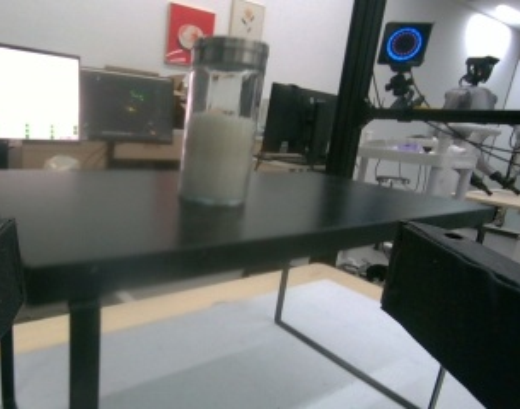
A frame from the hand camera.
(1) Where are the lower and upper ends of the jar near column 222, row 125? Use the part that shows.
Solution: column 210, row 204 and column 234, row 37
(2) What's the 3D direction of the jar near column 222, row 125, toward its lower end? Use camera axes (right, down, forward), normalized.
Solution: x=-0.16, y=0.98, z=0.15
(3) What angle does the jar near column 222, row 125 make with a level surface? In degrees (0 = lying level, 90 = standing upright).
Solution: 88 deg.
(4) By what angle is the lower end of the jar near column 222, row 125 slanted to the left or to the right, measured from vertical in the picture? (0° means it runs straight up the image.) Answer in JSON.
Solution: {"direction": "left", "degrees": 8}
